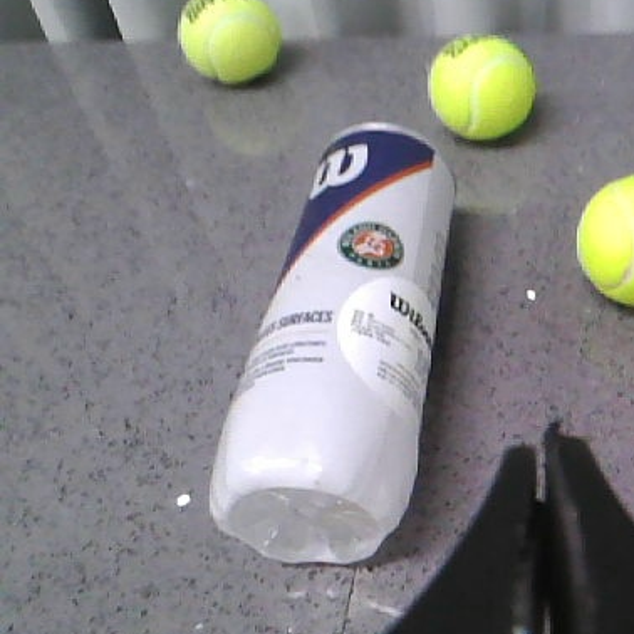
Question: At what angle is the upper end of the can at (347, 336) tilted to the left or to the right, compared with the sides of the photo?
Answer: 11° to the right

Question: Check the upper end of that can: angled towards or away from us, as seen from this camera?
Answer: Away from us

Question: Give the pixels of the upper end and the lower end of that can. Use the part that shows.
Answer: (388, 123) and (303, 564)

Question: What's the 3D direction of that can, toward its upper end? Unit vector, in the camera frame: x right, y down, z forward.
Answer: [0.16, -0.75, 0.64]

